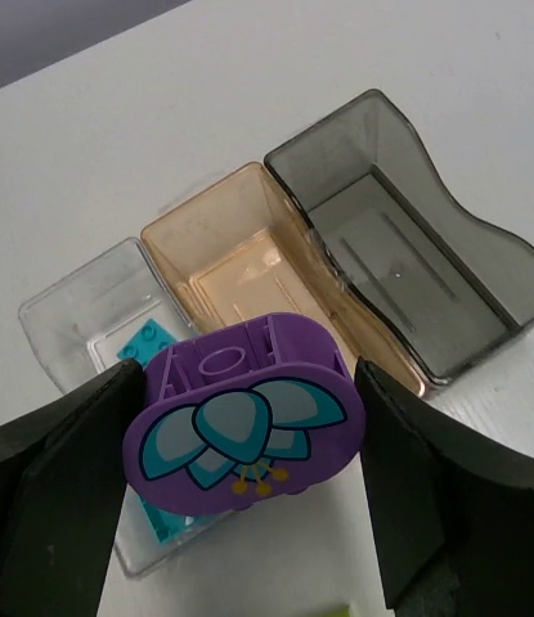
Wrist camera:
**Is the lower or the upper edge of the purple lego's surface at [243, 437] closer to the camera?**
The upper edge.

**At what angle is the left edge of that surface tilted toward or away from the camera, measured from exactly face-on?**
Toward the camera by 4 degrees.

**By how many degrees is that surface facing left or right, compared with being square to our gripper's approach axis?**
Right by 7 degrees.

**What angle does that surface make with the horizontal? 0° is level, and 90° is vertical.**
42 degrees.

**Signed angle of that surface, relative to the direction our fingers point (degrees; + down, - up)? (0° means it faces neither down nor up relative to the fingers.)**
-32

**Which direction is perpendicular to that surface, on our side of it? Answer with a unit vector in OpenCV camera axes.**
(0.10, 0.31, -0.95)

